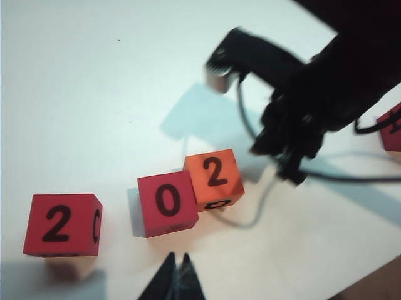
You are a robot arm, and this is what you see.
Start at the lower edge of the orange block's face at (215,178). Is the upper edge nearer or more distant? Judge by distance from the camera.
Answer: more distant
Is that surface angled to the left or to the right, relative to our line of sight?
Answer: right
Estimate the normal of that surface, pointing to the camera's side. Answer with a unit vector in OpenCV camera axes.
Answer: [0.14, -0.40, -0.91]
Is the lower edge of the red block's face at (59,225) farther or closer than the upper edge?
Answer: closer
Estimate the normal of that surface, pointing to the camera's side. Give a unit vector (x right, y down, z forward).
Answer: [0.16, -0.40, -0.90]
